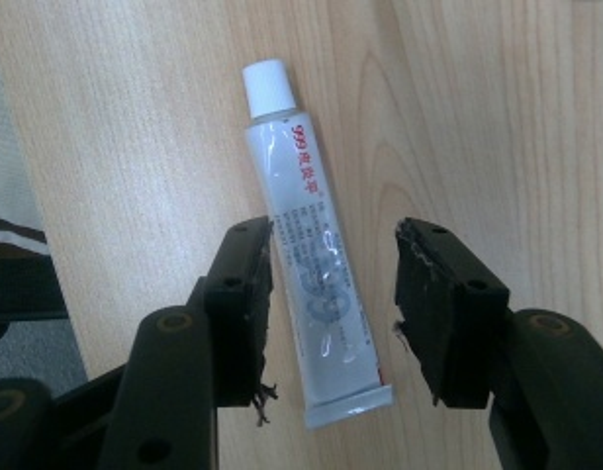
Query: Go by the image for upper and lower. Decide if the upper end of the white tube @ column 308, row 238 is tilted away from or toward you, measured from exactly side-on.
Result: toward me
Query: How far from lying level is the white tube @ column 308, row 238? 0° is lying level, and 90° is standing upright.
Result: 6°
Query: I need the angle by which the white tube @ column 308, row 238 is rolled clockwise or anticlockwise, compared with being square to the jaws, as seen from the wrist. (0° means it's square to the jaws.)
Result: anticlockwise by 15°
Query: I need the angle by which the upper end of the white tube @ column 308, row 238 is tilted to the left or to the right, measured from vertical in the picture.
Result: to the left by 15°
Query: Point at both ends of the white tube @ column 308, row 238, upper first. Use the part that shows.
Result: column 261, row 61 and column 356, row 417
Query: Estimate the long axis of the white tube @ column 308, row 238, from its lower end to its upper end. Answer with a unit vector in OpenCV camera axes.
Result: x=-0.25, y=-0.93, z=-0.25
